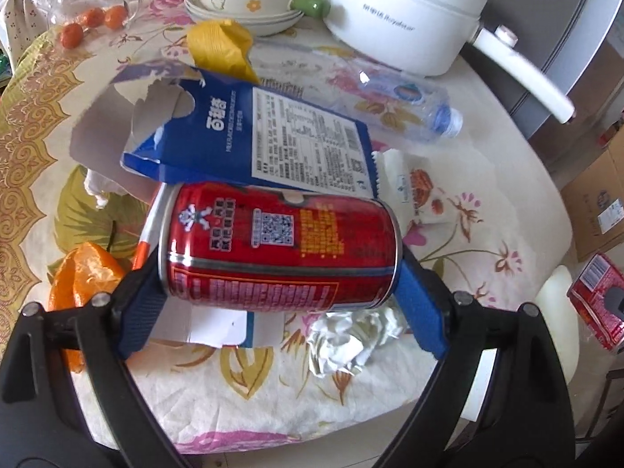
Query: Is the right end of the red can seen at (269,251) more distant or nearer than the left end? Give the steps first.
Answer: Ends: right (401,254); left (137,235)
Axis, left to right (right, down, forward): (0.96, 0.06, 0.26)
Result: more distant
